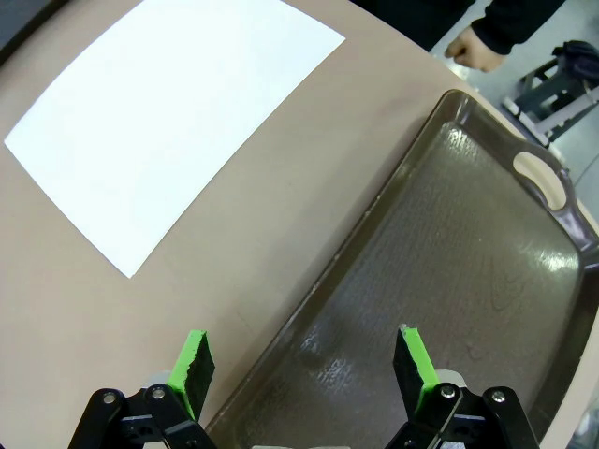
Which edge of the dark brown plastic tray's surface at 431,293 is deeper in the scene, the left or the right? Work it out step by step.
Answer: Normal (right, down, forward): [0.14, -0.21, -0.97]
Result: Right.
